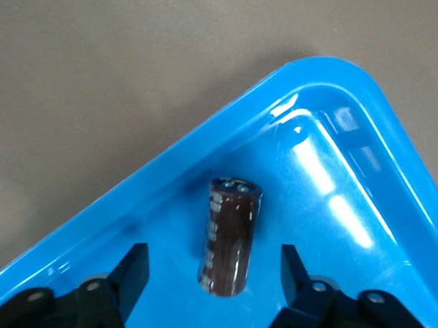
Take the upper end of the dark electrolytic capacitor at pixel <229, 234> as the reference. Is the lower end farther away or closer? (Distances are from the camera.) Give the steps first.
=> Ends: lower <218, 295>; upper <238, 179>
Axis, upper to lower (right, down, forward): (-0.14, 0.96, 0.24)
Result: farther away
